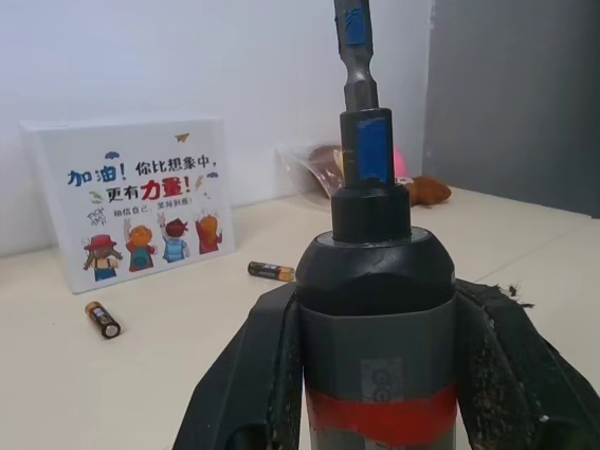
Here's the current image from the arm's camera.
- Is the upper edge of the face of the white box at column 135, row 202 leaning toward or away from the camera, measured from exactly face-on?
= toward the camera
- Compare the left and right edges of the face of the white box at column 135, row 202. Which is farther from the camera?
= the right edge
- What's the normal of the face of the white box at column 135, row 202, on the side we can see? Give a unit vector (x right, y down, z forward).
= (0.58, 0.24, -0.78)
